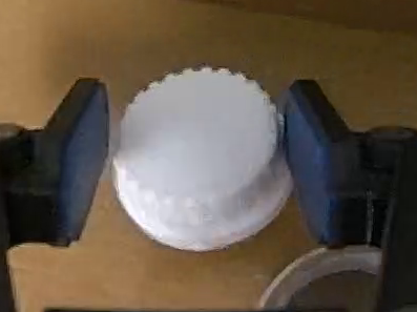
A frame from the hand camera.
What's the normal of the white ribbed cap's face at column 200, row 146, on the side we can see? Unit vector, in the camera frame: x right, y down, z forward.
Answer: (-0.08, -0.58, -0.81)
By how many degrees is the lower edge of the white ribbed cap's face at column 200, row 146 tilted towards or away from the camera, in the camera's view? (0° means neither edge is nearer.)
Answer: 36 deg towards.
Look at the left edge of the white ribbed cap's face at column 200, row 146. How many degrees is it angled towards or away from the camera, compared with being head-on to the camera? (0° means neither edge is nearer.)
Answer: 6 deg away.
